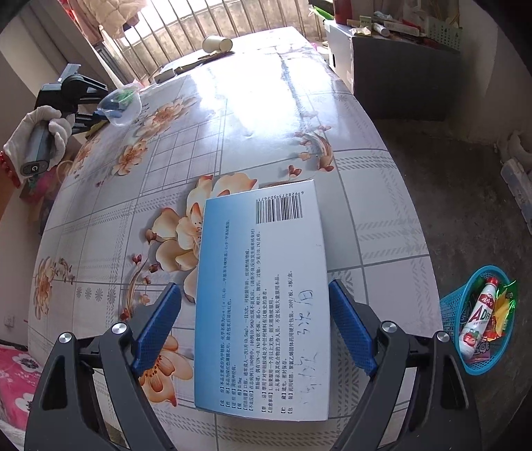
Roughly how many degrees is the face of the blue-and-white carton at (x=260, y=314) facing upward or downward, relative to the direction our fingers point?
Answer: 41° up.
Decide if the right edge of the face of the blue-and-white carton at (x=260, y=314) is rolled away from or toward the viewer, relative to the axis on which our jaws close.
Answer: Toward.
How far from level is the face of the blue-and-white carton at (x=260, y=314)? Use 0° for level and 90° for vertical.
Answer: 2°.
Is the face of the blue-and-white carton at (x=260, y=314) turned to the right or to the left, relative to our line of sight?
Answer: Left.
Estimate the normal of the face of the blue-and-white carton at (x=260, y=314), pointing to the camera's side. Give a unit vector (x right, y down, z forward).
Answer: x=-0.25, y=-0.44, z=-0.86
